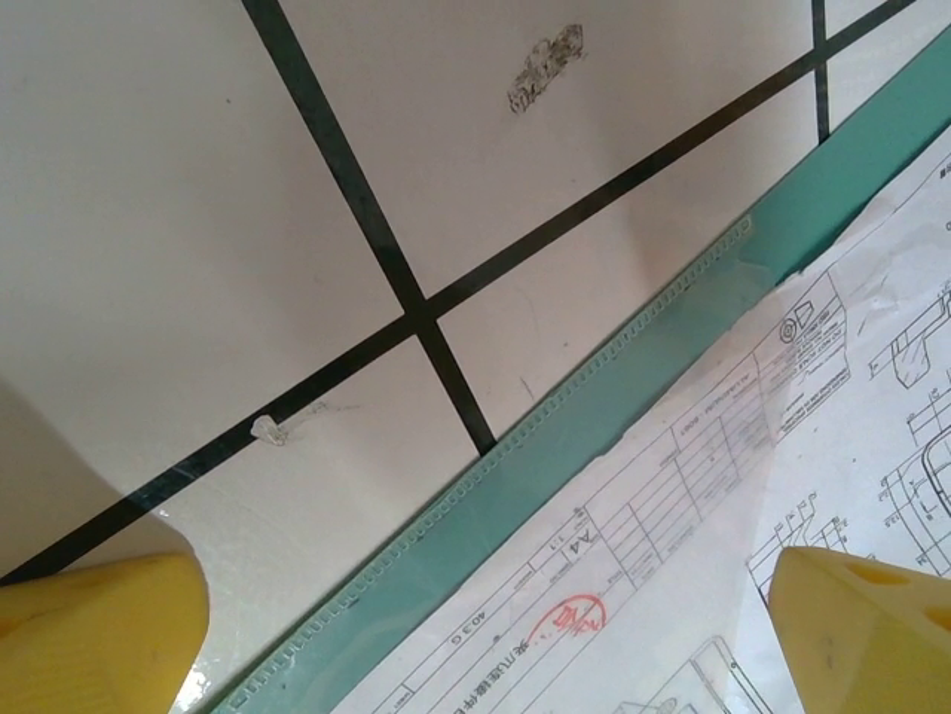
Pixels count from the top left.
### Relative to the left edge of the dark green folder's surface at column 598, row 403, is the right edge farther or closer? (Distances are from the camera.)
farther

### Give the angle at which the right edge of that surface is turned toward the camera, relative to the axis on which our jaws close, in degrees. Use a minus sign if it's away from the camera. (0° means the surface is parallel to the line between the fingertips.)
-29

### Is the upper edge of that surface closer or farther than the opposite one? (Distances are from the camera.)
closer

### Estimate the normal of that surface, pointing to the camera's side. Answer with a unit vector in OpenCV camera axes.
[0.49, 0.32, -0.81]

